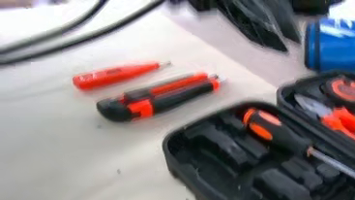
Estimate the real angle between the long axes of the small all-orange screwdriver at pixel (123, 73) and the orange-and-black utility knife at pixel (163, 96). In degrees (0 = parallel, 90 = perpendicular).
2 deg
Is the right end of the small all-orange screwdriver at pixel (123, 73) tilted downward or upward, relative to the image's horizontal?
upward
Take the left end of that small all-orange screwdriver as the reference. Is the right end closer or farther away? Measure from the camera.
farther away
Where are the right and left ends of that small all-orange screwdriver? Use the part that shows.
(169, 62) and (74, 84)
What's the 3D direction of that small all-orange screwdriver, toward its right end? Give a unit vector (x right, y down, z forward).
(0.80, -0.28, 0.53)
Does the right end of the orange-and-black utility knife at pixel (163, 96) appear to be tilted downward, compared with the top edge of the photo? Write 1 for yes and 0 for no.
0
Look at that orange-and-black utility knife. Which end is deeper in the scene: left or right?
the right end
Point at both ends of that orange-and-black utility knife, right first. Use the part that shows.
(221, 77) and (101, 117)
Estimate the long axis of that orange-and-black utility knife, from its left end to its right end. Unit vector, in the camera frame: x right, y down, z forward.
(0.80, -0.31, 0.51)
